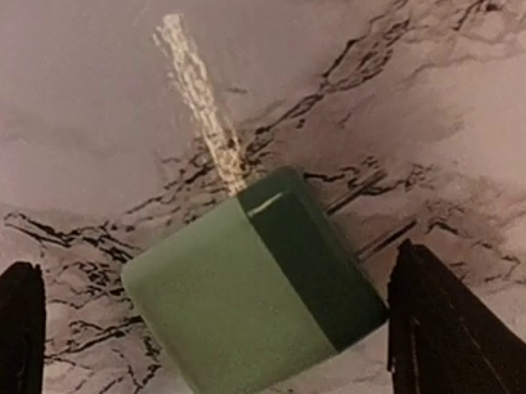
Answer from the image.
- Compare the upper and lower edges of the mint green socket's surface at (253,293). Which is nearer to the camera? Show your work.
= Normal (right, down, forward): [-0.13, 0.08, -0.99]
Result: upper
